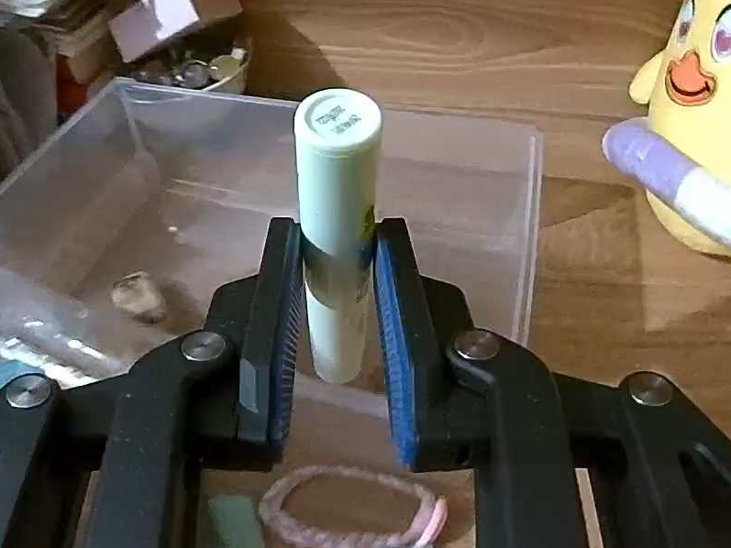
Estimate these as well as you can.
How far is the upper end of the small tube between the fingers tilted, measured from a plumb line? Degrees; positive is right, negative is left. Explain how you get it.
Ends: upper <340, 89>; lower <336, 383>
Axis, lower to upper (right, down, forward): x=0.04, y=-0.62, z=-0.78
Up: x=-0.05, y=-0.64, z=-0.77
Result: 5

